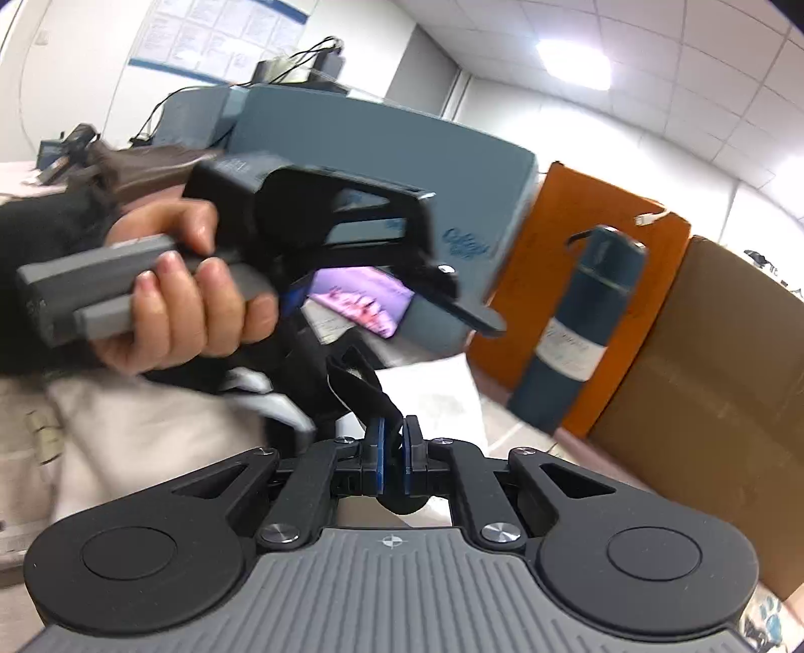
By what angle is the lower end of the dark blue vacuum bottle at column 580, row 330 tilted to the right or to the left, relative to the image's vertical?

left by 25°

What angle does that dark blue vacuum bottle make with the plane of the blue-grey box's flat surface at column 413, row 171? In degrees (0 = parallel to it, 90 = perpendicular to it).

2°

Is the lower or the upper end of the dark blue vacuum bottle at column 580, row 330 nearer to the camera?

upper

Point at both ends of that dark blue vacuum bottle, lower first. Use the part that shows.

column 530, row 424 and column 621, row 232

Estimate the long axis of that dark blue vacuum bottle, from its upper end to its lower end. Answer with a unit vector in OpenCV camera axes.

x=-0.31, y=0.88, z=0.35

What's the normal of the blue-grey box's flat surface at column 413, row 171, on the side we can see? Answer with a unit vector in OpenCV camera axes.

x=-0.37, y=0.19, z=-0.91

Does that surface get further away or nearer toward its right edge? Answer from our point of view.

nearer

